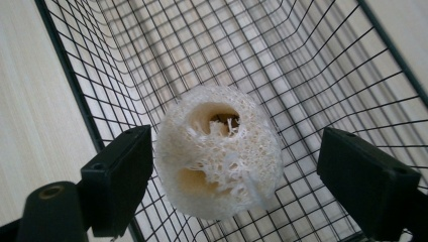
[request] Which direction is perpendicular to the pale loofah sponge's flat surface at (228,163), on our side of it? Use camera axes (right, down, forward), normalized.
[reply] [-0.29, -0.13, -0.95]
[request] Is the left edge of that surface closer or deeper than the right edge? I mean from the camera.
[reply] Deeper
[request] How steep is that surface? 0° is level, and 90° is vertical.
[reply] 12°
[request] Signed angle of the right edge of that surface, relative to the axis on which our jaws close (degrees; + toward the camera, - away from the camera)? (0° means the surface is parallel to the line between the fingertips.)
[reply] 17
